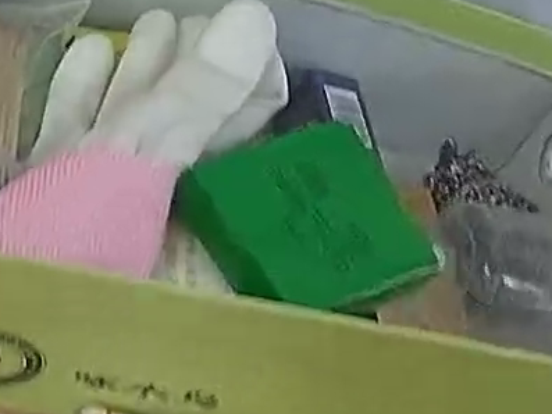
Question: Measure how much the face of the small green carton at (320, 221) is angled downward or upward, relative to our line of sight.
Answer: Up by 36 degrees.

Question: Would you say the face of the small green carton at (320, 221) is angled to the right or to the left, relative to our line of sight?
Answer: Right.

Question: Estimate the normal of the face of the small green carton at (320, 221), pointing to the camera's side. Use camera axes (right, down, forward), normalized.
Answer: x=0.33, y=-0.55, z=-0.76

